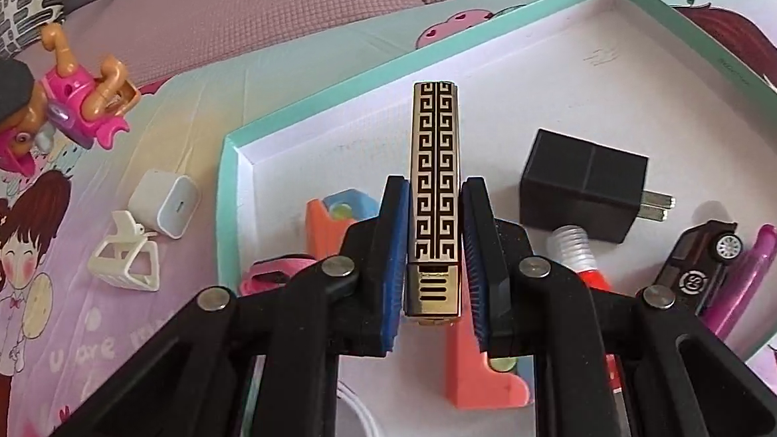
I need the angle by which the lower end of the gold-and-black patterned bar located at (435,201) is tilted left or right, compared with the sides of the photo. Left by 1 degree
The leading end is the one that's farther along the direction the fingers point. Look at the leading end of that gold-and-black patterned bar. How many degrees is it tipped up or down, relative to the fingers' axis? Up by 33 degrees
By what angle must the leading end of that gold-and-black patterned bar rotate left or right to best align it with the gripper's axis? Turn it left by 1 degree
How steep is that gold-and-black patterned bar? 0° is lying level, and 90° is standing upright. 5 degrees
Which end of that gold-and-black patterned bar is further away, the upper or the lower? The upper end
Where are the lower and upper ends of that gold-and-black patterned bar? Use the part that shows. (433,320) and (437,81)
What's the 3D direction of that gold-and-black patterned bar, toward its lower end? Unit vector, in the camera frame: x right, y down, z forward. (-0.07, 0.92, -0.38)
